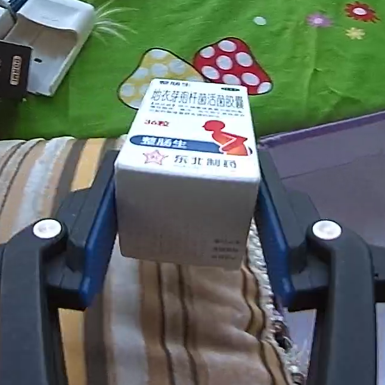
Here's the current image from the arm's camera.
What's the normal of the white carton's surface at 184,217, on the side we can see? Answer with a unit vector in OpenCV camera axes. [-0.07, 0.61, -0.79]
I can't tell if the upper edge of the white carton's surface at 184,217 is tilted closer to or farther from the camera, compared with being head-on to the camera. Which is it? Closer to the camera
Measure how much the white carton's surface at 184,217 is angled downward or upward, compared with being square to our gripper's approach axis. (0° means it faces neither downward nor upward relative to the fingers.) 3° downward
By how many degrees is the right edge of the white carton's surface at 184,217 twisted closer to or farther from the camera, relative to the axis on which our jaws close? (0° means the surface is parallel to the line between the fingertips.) 4° closer to the camera
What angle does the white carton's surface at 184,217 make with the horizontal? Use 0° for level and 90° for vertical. 53°
